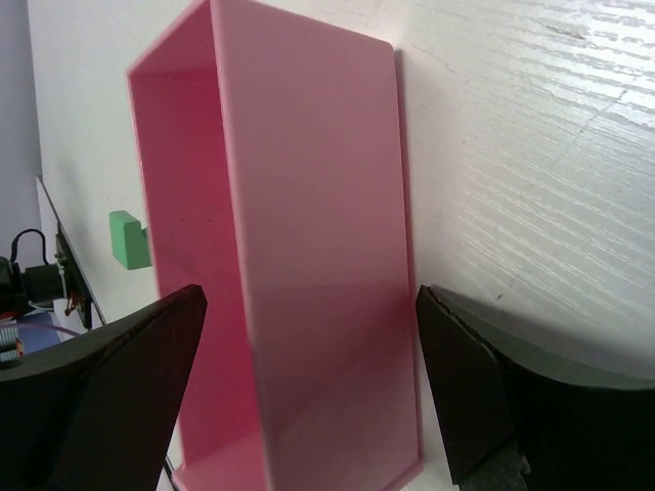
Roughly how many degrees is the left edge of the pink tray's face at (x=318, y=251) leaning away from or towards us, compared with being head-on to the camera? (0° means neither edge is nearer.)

Towards by 40 degrees

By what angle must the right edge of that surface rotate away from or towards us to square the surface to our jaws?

Turn it towards us by 42 degrees

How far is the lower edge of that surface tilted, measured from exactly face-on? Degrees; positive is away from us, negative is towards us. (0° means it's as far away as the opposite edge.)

3

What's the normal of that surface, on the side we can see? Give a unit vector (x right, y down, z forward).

(0.66, 0.03, -0.75)

